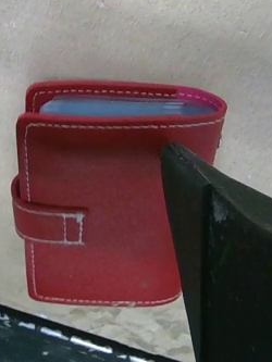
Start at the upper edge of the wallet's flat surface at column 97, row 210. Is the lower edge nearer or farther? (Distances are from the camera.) Farther
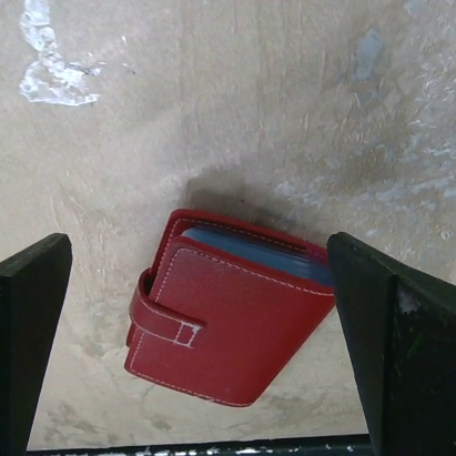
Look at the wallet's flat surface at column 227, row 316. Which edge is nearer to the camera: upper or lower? Upper
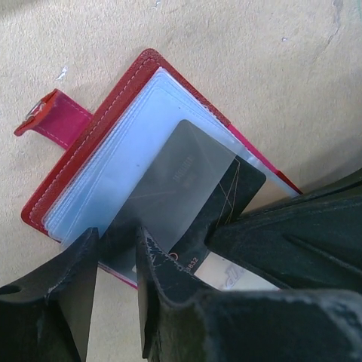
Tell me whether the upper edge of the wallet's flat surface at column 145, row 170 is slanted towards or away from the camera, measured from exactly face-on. Towards
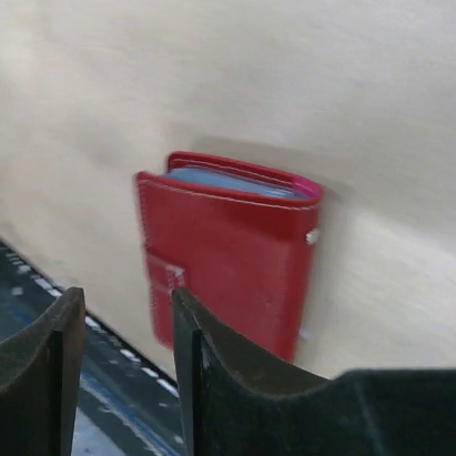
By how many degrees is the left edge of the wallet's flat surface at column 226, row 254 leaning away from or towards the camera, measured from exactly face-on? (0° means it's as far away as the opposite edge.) Away by 30°
